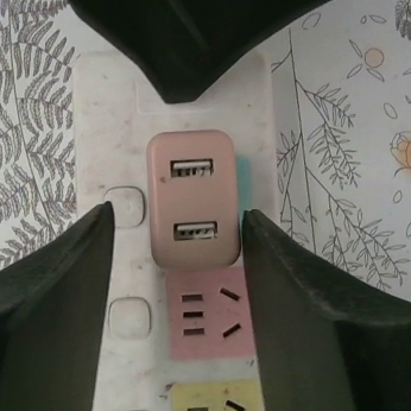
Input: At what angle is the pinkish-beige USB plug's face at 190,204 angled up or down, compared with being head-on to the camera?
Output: 0°
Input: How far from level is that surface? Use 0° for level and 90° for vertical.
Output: 2°
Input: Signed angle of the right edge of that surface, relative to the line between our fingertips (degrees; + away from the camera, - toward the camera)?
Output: 2
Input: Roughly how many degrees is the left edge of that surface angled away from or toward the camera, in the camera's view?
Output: toward the camera by 3°
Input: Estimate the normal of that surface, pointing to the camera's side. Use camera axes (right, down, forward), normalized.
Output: (0.08, 0.00, -1.00)
